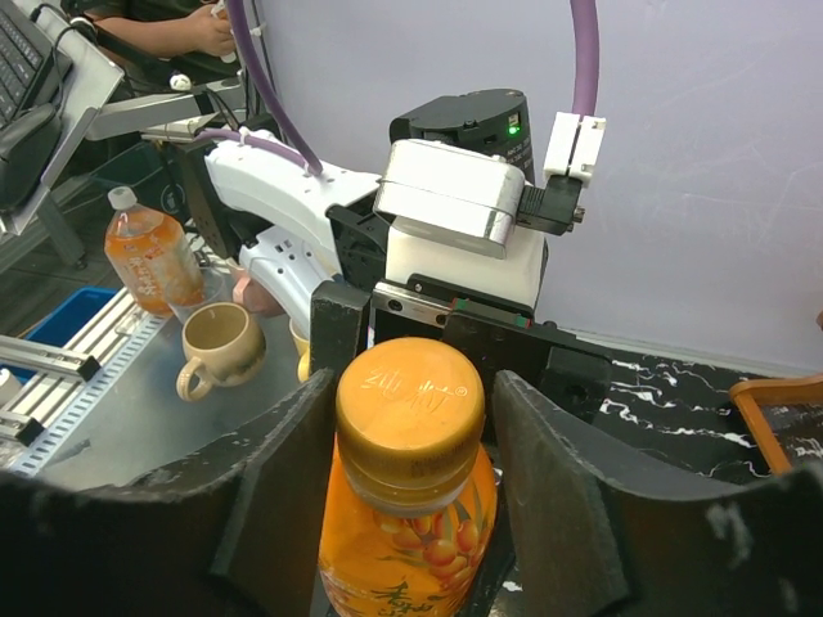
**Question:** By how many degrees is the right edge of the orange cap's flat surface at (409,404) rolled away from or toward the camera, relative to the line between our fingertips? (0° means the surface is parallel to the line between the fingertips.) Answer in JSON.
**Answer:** {"direction": "none", "degrees": 0}

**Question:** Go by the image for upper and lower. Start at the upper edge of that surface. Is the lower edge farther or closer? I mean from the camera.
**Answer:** closer

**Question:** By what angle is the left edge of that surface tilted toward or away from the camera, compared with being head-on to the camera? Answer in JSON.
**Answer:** {"direction": "away", "degrees": 2}

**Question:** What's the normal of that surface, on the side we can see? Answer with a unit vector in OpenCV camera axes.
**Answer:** x=-0.02, y=-0.70, z=-0.72

